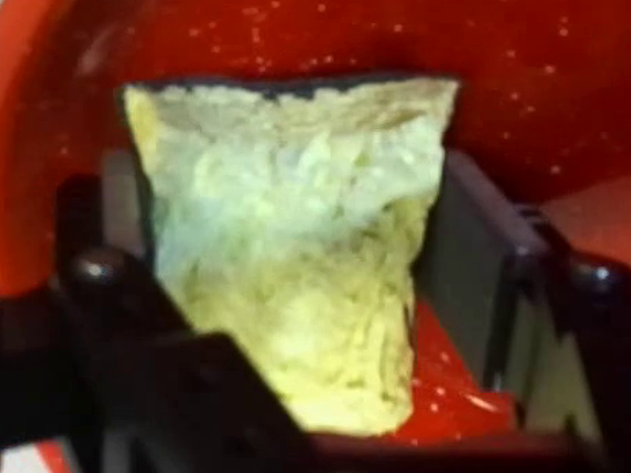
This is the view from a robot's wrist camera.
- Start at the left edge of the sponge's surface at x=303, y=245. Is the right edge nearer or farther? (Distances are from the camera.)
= Farther
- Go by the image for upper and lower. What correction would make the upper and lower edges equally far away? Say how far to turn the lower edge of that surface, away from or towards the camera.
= Turn it towards the camera by 16 degrees
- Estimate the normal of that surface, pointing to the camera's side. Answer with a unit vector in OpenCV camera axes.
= [0.23, 0.25, -0.94]
